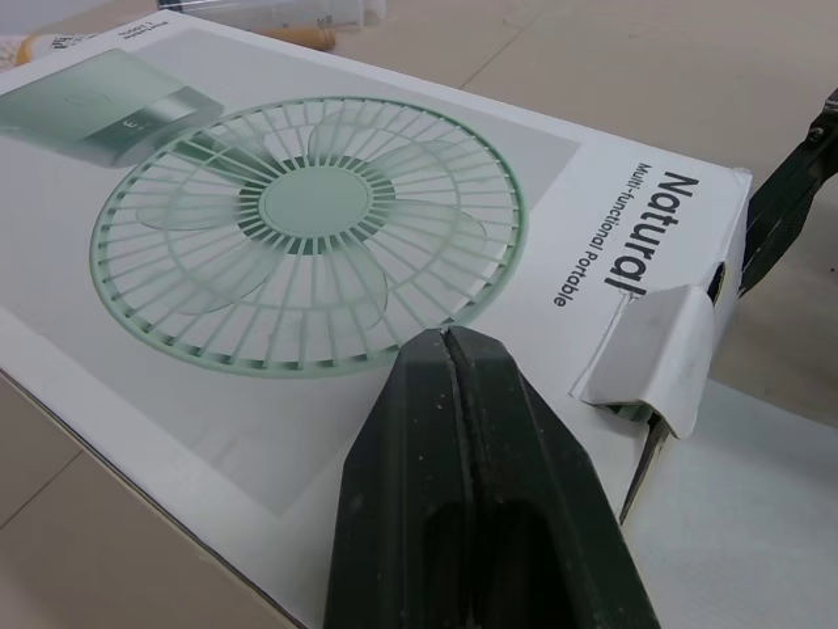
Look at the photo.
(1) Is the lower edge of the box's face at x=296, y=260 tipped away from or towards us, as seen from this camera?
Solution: Towards
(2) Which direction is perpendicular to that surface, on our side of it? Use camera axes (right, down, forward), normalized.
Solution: x=0.01, y=-0.65, z=-0.76
